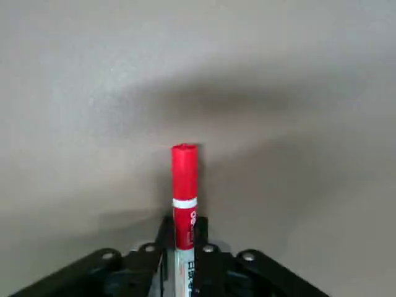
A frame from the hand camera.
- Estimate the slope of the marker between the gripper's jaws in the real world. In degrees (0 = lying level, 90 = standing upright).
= 2°
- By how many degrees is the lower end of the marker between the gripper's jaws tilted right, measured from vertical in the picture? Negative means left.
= -1
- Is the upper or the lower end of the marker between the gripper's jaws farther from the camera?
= Lower
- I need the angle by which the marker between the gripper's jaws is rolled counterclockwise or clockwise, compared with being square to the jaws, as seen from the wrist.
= Clockwise by 2°
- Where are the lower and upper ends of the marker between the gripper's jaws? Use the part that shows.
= <183, 296> and <185, 143>
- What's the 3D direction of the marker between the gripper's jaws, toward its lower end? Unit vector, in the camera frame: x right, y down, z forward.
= [-0.02, 0.99, 0.16]
